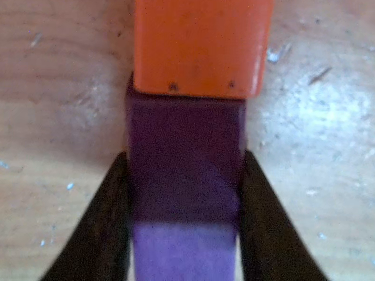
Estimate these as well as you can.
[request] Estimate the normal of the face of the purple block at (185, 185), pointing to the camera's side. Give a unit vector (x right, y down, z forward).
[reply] (-0.02, 0.62, -0.78)
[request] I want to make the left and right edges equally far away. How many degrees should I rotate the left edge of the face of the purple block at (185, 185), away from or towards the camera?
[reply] turn it towards the camera by 2°
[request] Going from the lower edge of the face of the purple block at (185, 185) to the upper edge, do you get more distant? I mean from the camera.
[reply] no
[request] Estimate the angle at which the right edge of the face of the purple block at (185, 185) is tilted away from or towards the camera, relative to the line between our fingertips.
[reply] towards by 2°
